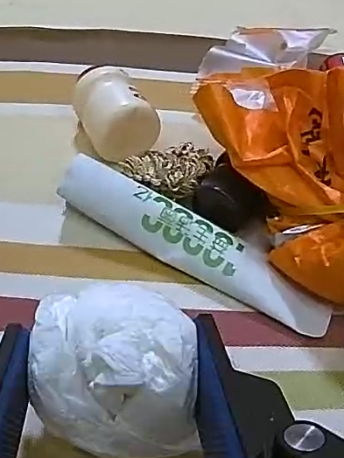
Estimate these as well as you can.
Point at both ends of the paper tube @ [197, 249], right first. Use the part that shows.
[327, 329] and [66, 170]
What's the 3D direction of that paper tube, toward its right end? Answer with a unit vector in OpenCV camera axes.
(0.84, 0.51, -0.17)
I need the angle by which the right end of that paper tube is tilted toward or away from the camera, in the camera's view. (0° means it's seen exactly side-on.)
toward by 7°
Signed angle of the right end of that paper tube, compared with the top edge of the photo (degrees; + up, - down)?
-31
